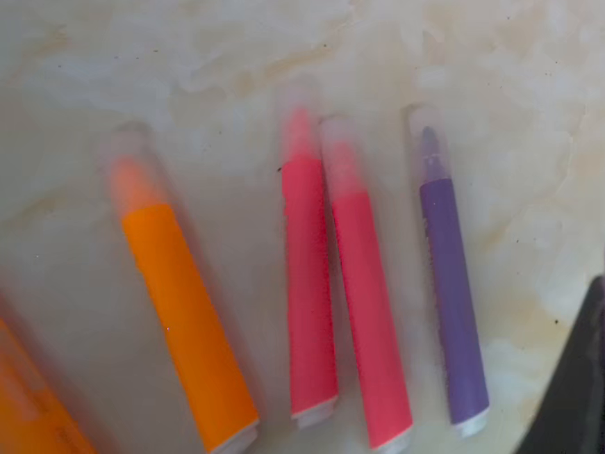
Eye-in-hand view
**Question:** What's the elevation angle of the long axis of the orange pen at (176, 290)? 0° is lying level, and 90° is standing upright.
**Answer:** 3°

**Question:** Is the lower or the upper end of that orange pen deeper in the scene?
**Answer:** Upper

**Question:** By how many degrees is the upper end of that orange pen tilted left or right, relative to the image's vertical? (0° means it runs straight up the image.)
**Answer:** Left by 22°

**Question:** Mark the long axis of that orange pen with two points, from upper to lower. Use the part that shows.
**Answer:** (113, 131) and (240, 452)

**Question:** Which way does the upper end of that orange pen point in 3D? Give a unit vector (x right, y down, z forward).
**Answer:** (-0.44, -0.84, 0.33)

